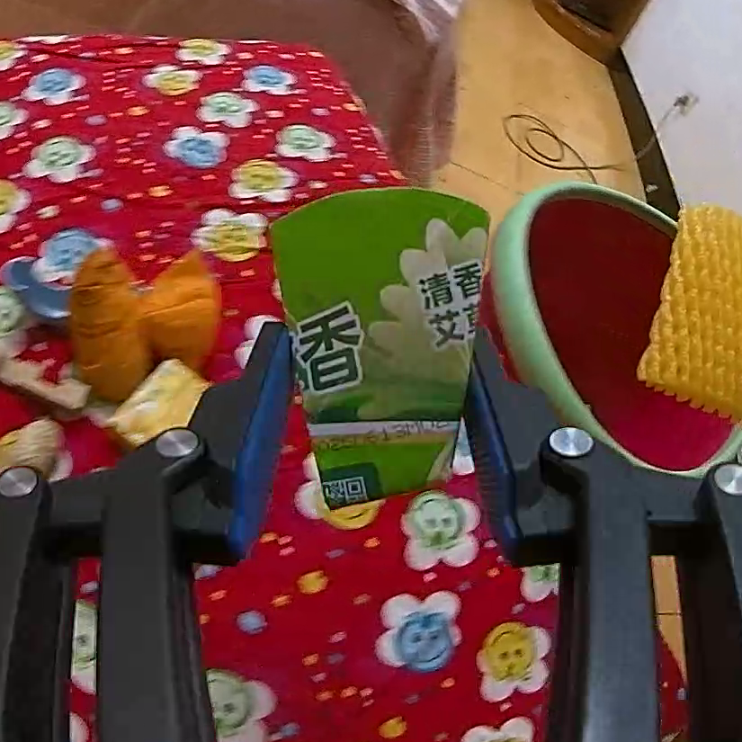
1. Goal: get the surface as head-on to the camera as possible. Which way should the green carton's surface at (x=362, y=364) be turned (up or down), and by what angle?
Turn it up by 7 deg
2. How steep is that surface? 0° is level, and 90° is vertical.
48 deg
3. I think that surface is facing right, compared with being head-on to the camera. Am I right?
No
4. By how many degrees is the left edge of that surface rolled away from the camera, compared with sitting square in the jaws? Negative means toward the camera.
13
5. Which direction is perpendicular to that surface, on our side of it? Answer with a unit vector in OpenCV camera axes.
(-0.22, 0.13, -0.97)
